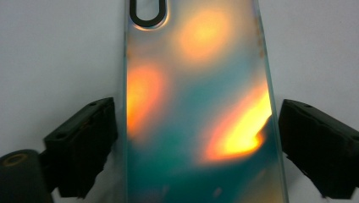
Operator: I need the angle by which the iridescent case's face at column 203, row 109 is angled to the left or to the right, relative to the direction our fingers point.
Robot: 1° left.
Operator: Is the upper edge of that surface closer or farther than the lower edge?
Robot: Farther.
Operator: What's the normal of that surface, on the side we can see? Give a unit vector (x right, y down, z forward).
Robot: [-0.02, -0.19, -0.98]
